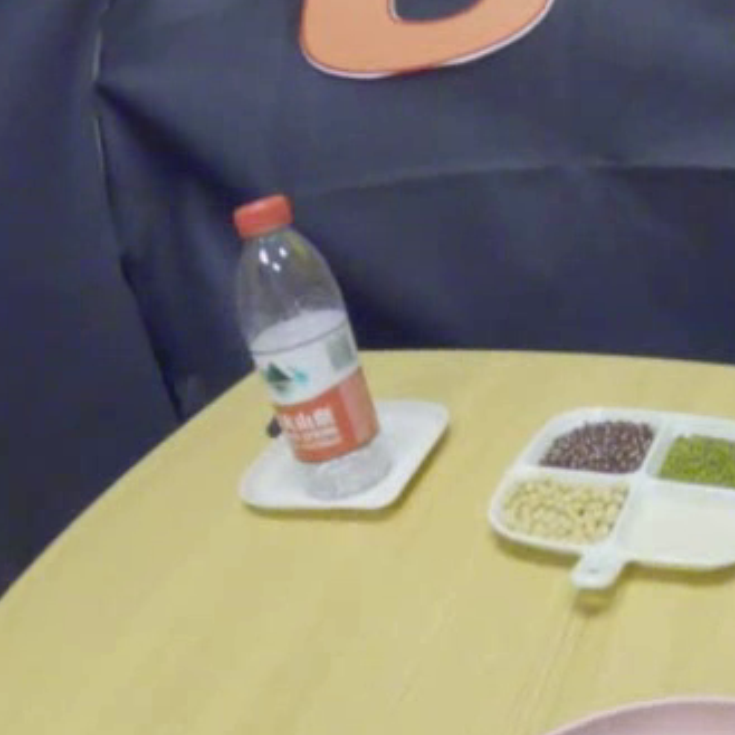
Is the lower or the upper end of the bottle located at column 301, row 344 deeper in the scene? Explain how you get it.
Ends: upper column 261, row 198; lower column 355, row 493
Axis, lower to upper (right, down, forward): x=-0.28, y=-0.92, z=-0.26
Result: lower

